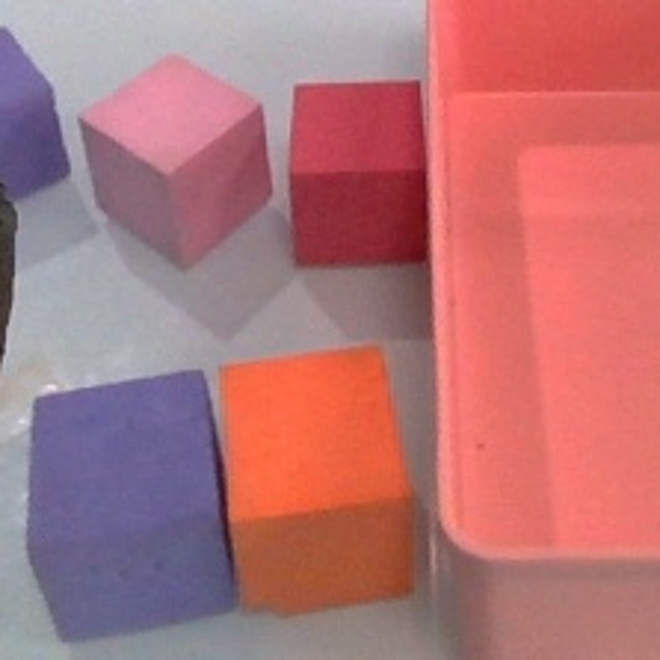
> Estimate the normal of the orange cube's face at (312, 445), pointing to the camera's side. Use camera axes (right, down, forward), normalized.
(-0.03, -0.61, -0.79)
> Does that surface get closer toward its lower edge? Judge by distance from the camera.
yes
